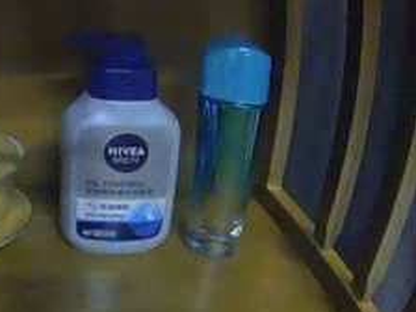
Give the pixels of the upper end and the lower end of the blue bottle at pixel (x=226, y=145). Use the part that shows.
(x=238, y=36) and (x=203, y=254)
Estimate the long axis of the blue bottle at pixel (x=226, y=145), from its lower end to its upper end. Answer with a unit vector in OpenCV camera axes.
[0.17, -0.89, -0.42]
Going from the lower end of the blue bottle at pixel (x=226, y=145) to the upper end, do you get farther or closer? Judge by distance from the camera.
closer
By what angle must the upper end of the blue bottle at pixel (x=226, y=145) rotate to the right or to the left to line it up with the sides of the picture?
turn it to the left by 9 degrees
